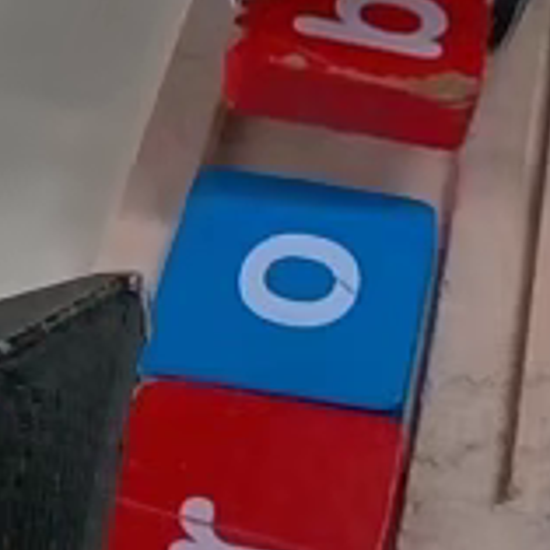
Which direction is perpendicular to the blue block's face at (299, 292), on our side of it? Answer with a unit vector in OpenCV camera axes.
(-0.03, -0.57, -0.82)
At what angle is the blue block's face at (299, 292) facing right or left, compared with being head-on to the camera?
1 degree left.
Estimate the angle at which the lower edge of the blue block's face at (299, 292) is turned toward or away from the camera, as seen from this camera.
34 degrees toward.
